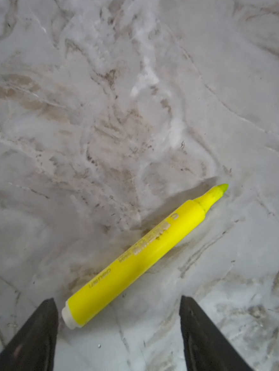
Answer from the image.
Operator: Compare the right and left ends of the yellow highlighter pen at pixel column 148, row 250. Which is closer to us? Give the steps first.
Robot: Ends: right column 226, row 183; left column 65, row 322
Axis, left to right (right, down, forward): [0.77, -0.57, 0.28]
Result: the left end
